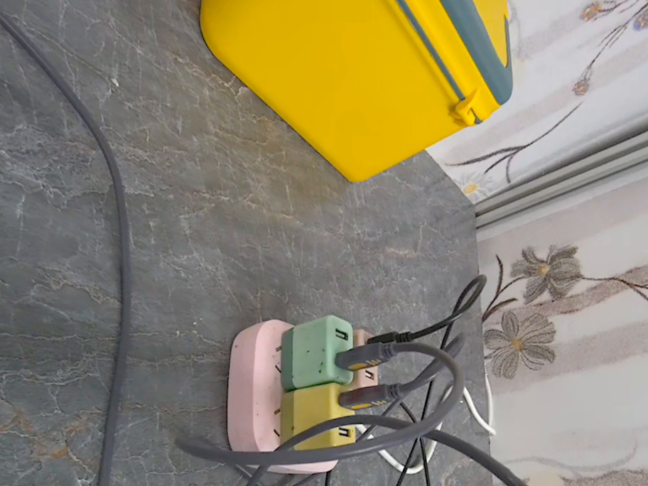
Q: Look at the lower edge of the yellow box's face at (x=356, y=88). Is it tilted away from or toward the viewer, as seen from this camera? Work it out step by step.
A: Normal (right, down, forward): x=-0.03, y=0.87, z=-0.49
Result: away
